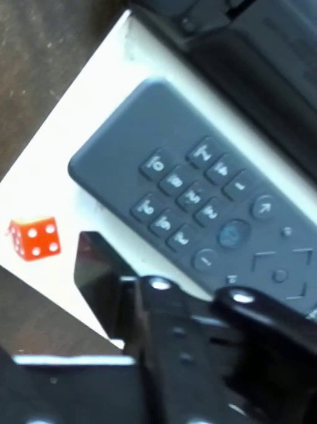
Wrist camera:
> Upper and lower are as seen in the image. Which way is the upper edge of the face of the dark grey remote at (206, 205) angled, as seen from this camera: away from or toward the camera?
toward
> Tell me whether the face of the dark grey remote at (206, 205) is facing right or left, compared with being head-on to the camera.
right
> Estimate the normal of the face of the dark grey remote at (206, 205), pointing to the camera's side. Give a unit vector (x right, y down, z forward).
(0.42, 0.30, -0.85)
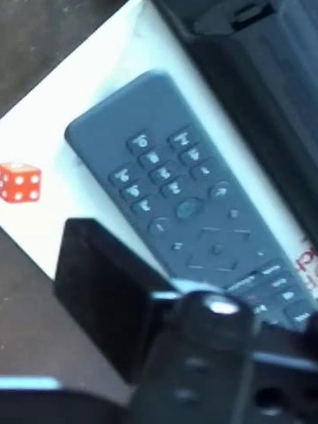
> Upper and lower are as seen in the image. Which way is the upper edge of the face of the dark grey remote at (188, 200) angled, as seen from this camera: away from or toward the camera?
toward
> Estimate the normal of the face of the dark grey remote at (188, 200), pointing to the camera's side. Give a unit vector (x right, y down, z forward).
(0.43, 0.47, -0.77)
